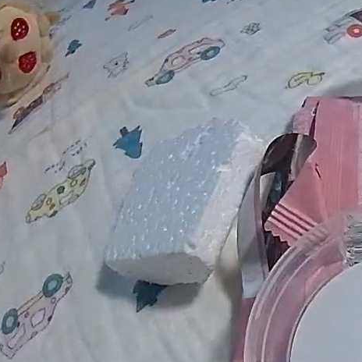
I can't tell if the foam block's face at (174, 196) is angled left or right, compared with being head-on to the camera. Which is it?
left
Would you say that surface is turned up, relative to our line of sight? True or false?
true
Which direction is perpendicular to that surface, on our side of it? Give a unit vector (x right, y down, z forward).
[-0.66, -0.57, -0.50]
